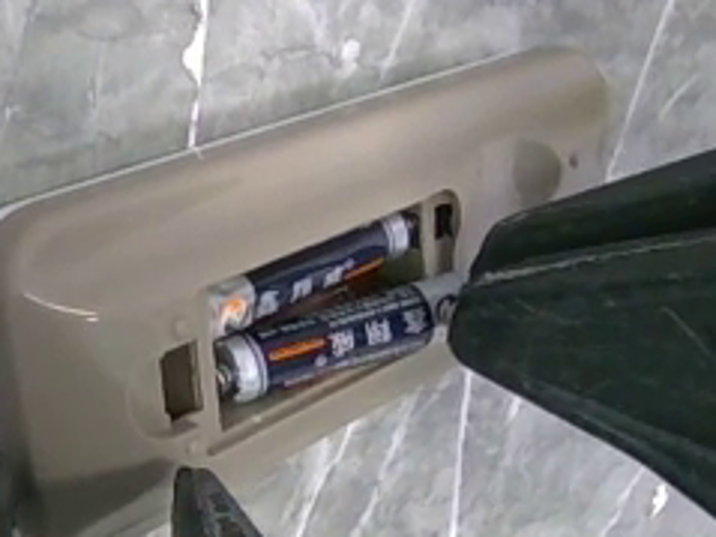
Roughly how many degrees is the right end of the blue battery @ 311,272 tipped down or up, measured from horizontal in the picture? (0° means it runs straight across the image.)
Up by 24 deg
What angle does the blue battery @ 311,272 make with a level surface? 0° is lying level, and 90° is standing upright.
0 deg
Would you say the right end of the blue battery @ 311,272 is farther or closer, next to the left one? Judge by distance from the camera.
Farther
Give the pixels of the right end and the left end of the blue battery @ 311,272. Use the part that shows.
419,224 and 206,319
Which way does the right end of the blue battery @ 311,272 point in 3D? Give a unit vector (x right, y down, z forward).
(0.65, -0.30, 0.70)
